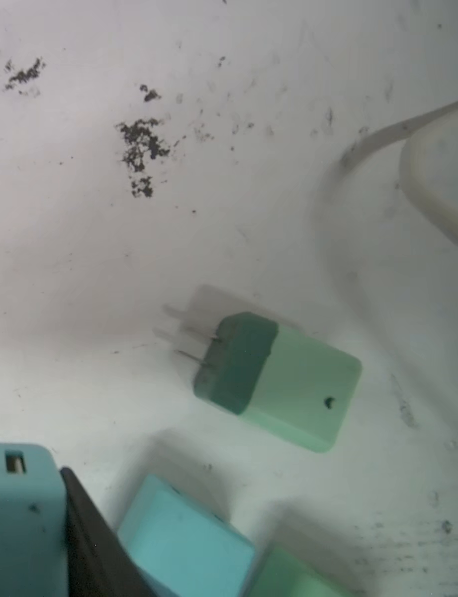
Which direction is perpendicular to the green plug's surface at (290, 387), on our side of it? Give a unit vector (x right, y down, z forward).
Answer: x=0.40, y=-0.15, z=-0.90
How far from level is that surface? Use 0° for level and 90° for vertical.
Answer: 3 degrees
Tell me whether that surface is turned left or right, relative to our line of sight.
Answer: right
